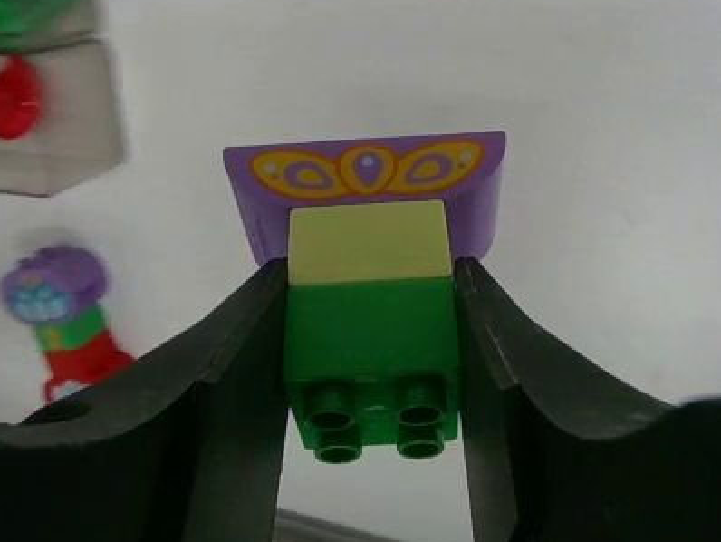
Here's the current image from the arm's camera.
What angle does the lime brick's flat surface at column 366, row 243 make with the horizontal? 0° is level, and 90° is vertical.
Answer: 60°
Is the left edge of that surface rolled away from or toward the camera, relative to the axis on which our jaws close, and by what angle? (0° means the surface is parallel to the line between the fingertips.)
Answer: 0°
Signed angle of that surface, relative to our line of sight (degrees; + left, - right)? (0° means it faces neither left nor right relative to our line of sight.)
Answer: 4
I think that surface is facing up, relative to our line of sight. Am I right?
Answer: yes
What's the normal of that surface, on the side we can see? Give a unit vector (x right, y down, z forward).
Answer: [-0.06, -0.53, -0.85]
